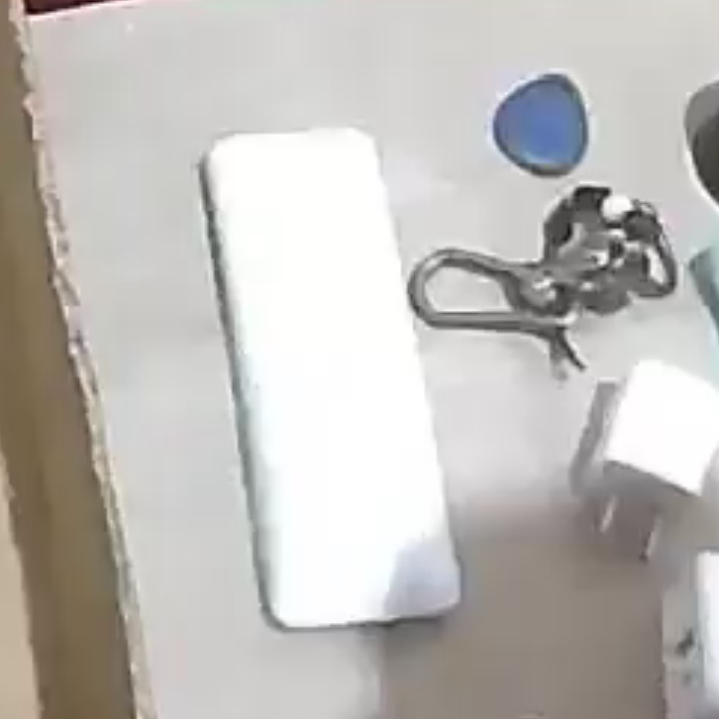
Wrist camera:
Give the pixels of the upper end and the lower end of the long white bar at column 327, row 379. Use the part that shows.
column 281, row 125 and column 363, row 633
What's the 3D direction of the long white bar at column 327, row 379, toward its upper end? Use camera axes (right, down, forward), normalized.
[-0.16, -0.87, 0.47]
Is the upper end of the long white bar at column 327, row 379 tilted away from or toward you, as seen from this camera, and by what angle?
28° away
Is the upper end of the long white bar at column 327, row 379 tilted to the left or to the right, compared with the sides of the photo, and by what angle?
9° left
